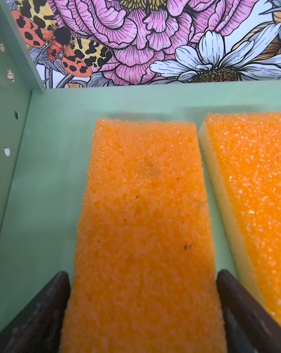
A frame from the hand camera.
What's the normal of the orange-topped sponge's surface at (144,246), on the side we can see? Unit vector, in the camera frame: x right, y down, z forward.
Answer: [0.06, -0.53, -0.85]
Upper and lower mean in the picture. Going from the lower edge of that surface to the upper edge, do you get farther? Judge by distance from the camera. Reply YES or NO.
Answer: YES
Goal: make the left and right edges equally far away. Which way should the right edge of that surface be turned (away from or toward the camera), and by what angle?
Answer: Turn it 5° toward the camera.
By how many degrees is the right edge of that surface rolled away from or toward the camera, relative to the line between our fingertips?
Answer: 4° away.
